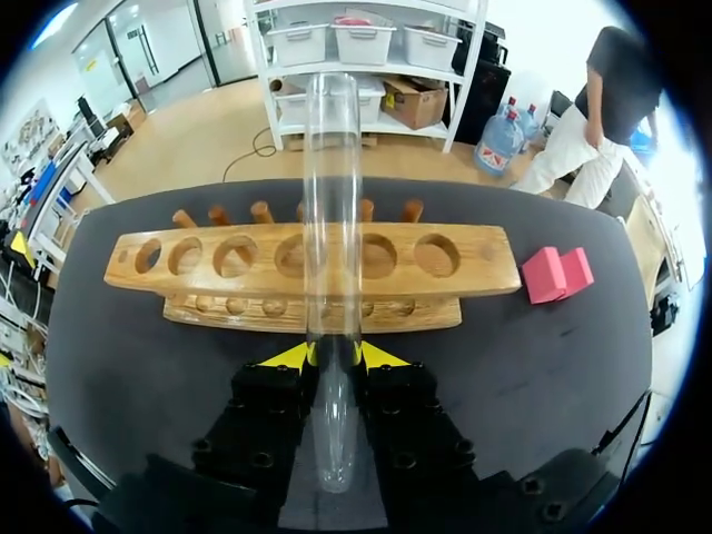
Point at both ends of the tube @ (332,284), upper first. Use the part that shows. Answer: (332,73) and (338,492)
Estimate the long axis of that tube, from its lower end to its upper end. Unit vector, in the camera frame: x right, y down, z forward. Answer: [-0.01, -1.00, -0.01]
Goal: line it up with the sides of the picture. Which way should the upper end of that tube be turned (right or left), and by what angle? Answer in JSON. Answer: {"turn": "right", "degrees": 1}
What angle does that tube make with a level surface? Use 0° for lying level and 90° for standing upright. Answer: 25°.
